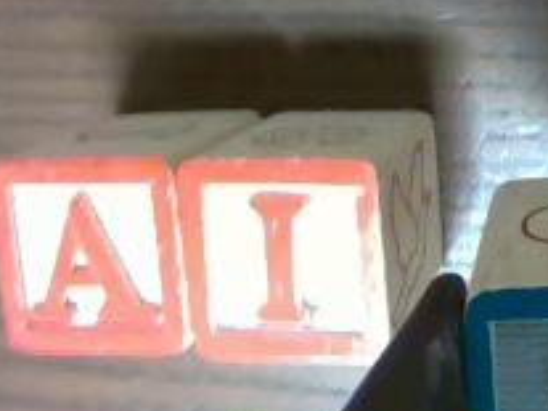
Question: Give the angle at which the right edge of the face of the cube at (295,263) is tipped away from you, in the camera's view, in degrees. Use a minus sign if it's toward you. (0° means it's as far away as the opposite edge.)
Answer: -25

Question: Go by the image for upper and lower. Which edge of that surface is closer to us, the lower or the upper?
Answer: the upper edge

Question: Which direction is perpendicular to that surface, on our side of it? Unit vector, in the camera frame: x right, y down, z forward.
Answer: (-0.43, 0.30, -0.85)

